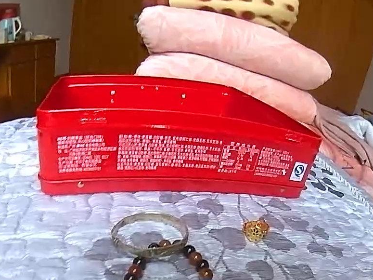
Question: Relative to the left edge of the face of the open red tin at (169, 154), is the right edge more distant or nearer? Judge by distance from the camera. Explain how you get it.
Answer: Normal (right, down, forward): x=0.28, y=0.34, z=-0.90
Result: more distant

